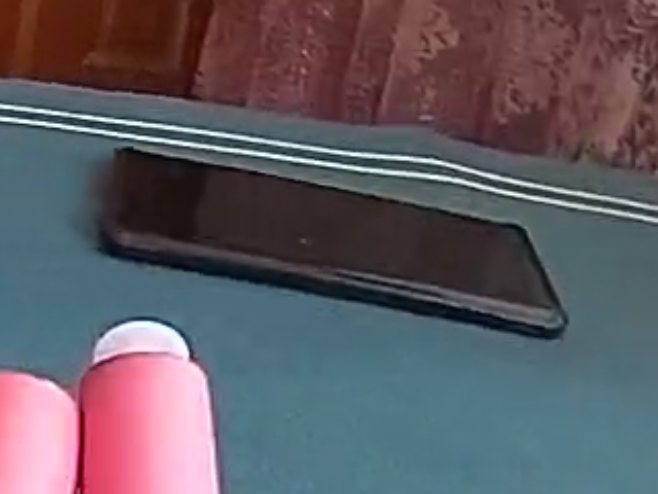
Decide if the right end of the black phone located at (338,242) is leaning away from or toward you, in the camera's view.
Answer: Away
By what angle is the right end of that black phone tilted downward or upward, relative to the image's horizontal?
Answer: 12° down
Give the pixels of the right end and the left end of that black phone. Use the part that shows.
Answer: (572,293) and (103,196)
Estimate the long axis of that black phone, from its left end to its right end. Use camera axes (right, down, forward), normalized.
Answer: (0.96, 0.19, 0.19)
